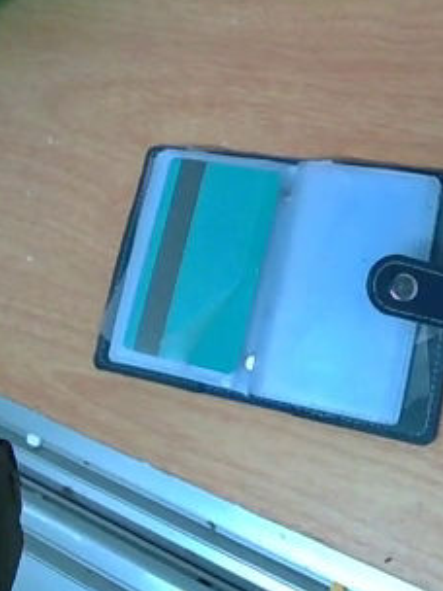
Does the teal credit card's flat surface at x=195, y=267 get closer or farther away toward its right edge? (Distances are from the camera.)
closer
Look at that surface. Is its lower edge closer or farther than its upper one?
closer
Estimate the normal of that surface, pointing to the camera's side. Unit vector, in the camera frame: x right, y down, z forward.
(-0.46, -0.14, -0.88)
